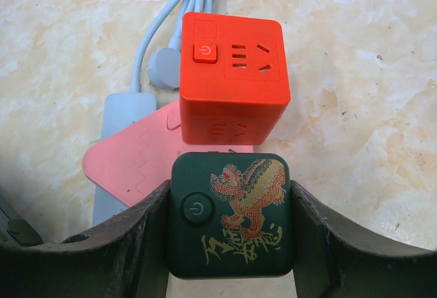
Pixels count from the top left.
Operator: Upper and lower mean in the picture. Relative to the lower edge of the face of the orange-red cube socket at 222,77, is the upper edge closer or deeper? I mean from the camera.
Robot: deeper
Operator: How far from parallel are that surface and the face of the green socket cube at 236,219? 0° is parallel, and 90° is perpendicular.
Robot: 7 deg
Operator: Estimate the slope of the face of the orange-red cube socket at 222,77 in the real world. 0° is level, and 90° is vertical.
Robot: 24 deg
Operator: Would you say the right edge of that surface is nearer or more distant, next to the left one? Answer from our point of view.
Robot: more distant
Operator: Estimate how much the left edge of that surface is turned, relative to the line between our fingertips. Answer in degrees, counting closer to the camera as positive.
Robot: 11
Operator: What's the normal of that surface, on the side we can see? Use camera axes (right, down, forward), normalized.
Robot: x=0.12, y=-0.35, z=-0.93
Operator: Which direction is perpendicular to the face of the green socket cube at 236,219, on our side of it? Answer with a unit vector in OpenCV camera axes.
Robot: x=0.00, y=-0.34, z=-0.94
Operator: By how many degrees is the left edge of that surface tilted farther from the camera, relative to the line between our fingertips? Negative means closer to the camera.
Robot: -4
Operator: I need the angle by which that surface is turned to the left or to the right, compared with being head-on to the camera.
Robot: right by 4 deg
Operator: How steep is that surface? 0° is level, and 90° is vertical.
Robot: 18 deg
